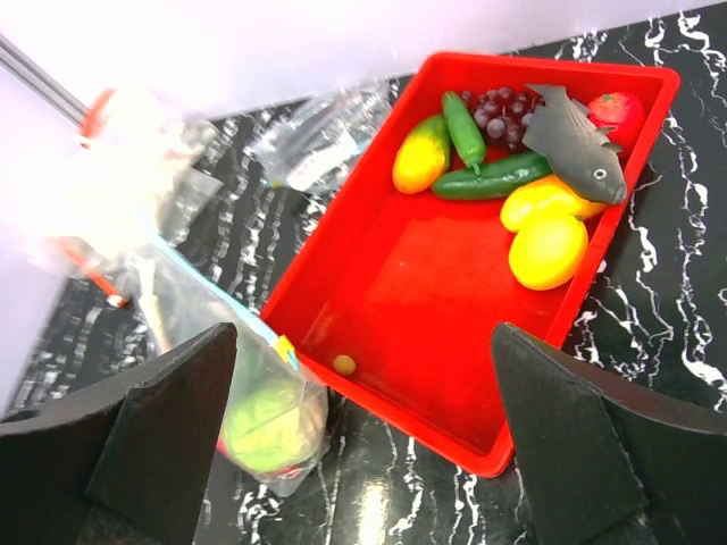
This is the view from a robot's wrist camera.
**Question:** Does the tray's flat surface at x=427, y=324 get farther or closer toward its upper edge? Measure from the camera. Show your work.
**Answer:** Normal (right, down, forward): (-0.37, -0.45, -0.82)
Result: Farther

